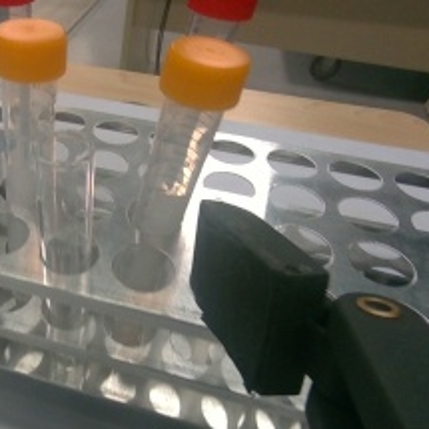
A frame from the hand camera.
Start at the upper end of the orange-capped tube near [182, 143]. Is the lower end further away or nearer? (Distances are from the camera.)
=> Further away.
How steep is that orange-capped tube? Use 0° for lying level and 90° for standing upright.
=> 86 degrees.
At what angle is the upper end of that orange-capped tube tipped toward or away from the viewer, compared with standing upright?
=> 1 degree toward.
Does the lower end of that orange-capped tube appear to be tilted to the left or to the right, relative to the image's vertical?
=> Left.
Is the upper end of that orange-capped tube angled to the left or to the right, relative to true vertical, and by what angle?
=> 4 degrees right.
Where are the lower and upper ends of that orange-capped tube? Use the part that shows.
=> [151, 236] and [216, 39]
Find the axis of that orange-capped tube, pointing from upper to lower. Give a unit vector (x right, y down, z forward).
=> (-0.30, 0.70, 0.64)
